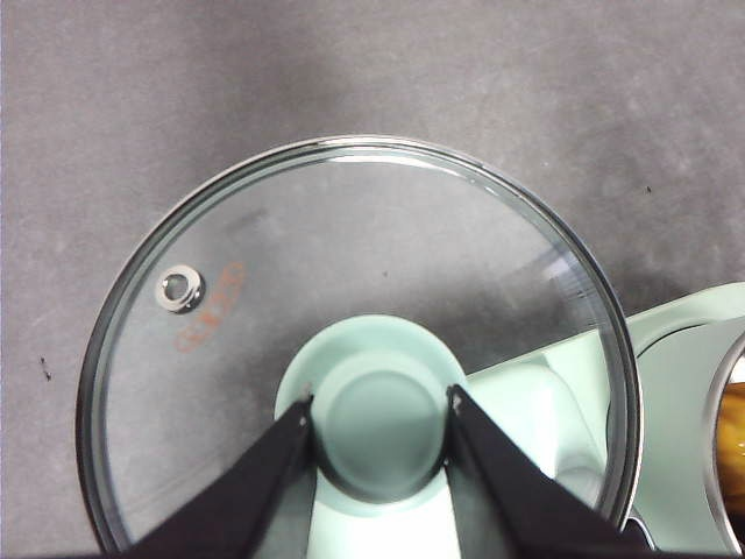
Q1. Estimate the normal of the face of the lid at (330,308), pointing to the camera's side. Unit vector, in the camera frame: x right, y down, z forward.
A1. x=0.13, y=-0.21, z=-0.97

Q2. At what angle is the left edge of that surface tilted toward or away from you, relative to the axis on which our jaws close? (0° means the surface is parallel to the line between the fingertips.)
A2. 9° toward me

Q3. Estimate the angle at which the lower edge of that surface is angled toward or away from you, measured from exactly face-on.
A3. 9° toward me

